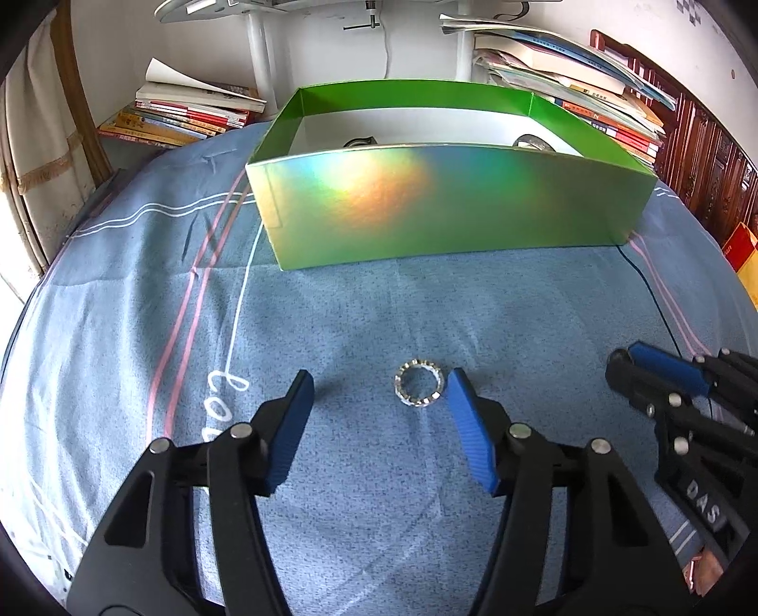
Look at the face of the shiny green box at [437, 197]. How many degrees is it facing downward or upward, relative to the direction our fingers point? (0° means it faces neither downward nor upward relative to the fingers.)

38° down

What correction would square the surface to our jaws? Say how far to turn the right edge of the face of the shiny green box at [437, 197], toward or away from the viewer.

Turn it 6° toward the viewer

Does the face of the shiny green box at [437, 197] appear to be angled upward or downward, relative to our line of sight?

Down

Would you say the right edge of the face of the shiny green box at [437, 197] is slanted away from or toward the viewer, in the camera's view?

Away

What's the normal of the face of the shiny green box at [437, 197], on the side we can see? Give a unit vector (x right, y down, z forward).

(0.11, 0.82, -0.57)

